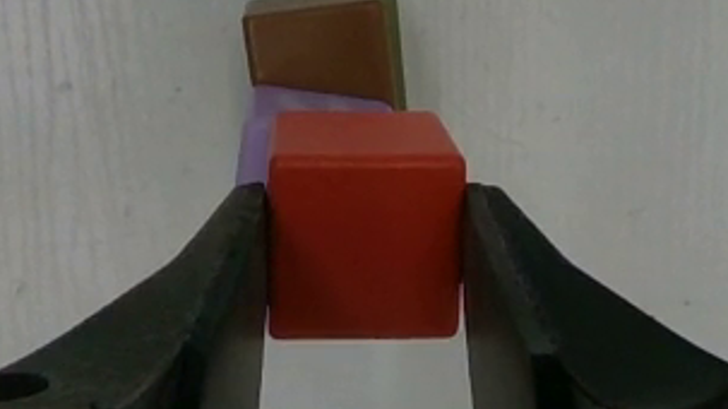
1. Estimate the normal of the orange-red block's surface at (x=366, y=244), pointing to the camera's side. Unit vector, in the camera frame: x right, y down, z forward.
[0.06, 0.32, -0.95]
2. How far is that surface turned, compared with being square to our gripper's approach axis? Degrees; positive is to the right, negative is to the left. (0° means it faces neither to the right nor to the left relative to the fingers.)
6
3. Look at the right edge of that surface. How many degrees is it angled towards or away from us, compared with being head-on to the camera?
4 deg away.
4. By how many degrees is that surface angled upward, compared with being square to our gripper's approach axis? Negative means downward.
40
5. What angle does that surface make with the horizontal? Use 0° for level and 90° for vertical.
1 deg.
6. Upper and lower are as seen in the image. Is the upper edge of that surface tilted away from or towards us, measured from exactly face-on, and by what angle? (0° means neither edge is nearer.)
21 deg towards.
